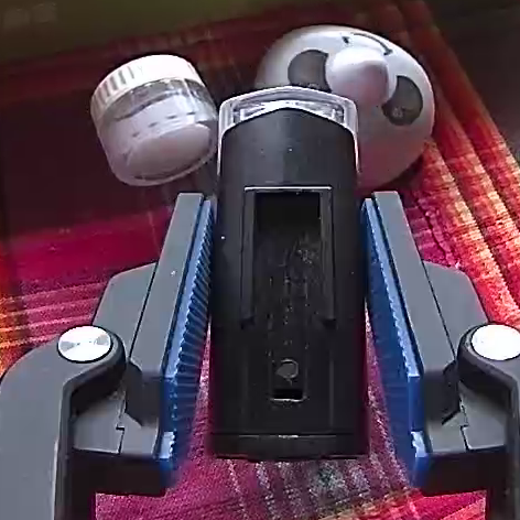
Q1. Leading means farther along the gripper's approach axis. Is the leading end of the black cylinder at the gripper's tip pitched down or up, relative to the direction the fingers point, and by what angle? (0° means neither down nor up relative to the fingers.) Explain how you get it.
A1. Ends: upper (x=280, y=84); lower (x=294, y=461)
Axis, lower to upper (right, down, forward): [-0.02, -0.95, 0.30]
Fingers: [0.02, -0.56, 0.83]
Result: Up by 39 degrees.

